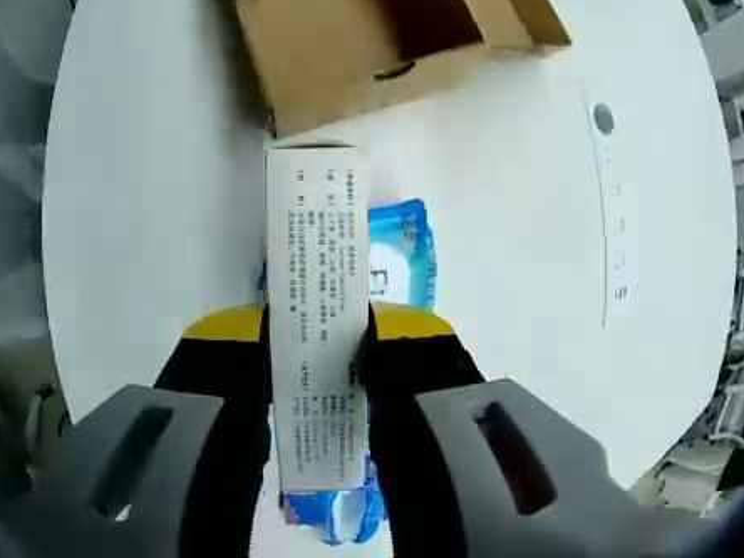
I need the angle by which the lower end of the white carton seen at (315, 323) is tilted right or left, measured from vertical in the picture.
1 deg right.

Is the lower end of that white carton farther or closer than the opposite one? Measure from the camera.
Farther.

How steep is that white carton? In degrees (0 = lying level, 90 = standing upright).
2 deg.

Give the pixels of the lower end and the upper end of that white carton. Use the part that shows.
(319, 492) and (313, 148)

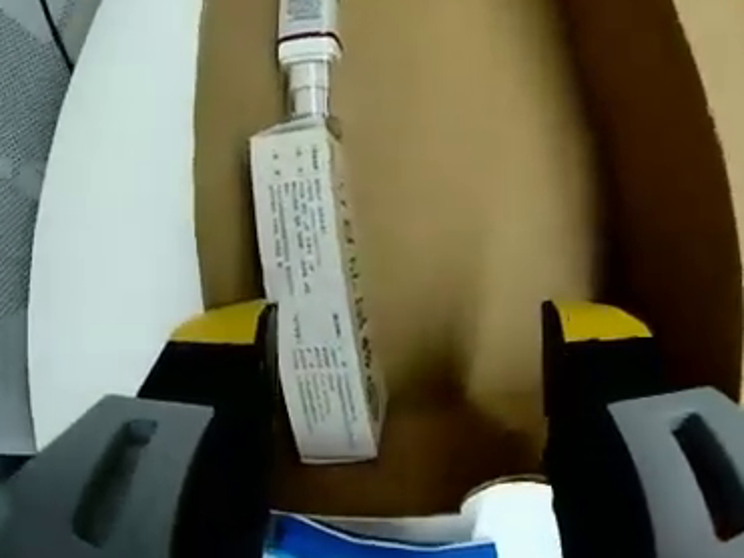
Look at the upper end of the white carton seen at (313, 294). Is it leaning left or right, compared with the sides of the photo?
Left.

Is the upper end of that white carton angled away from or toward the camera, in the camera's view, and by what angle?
6 deg toward.

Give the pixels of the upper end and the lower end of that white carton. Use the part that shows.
(294, 121) and (347, 462)

